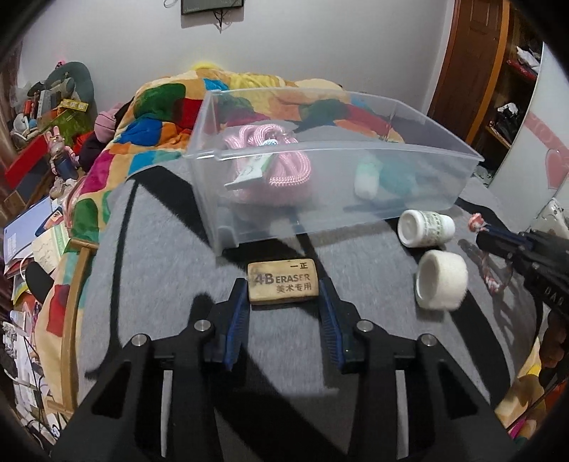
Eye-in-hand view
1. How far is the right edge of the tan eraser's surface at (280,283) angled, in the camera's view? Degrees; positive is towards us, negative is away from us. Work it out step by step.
Normal (right, down, forward): x=0.04, y=-0.56, z=-0.82
Result: -2
